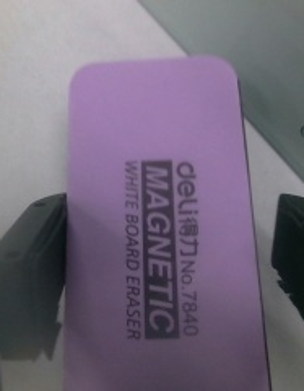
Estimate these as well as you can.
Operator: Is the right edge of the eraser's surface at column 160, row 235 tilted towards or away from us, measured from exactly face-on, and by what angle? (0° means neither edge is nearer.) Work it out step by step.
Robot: Normal (right, down, forward): x=-0.03, y=-0.22, z=-0.97
Result: 0°.
